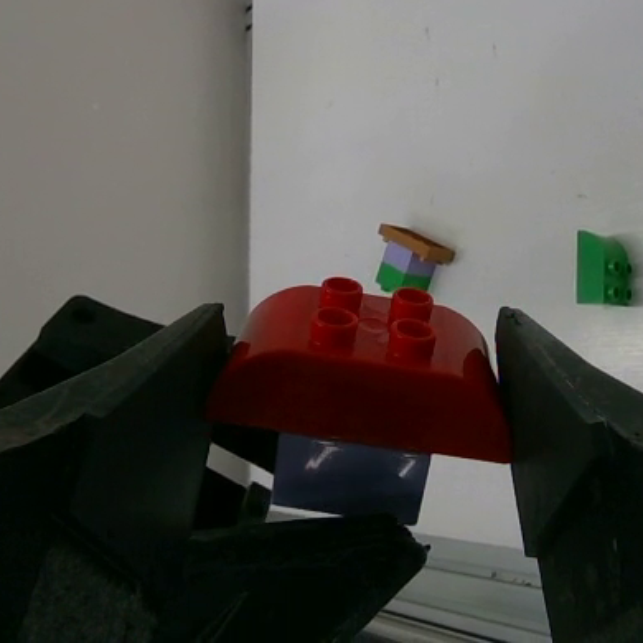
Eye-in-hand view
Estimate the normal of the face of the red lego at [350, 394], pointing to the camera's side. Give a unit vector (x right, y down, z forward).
[-0.12, 0.33, -0.94]
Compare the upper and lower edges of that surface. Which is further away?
The lower edge
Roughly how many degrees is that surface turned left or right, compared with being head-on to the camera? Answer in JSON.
{"direction": "left", "degrees": 5}
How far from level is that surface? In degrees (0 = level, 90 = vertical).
50°
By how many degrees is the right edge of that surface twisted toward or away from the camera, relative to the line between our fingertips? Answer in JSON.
{"direction": "toward", "degrees": 1}
